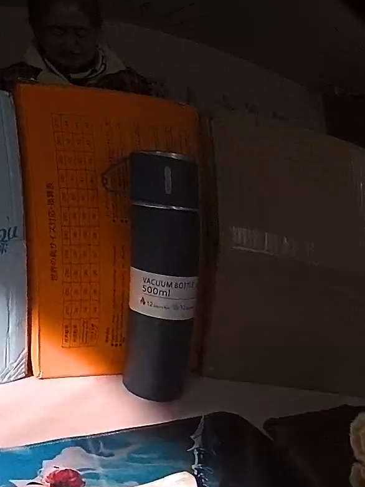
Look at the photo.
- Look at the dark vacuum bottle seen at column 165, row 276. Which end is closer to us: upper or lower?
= The upper end
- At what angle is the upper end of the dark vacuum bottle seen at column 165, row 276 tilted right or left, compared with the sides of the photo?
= Right by 4°
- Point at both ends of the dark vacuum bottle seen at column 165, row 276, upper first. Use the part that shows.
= column 166, row 152 and column 150, row 399
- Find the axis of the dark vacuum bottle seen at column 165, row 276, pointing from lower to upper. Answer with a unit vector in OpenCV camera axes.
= [0.10, -0.99, -0.10]
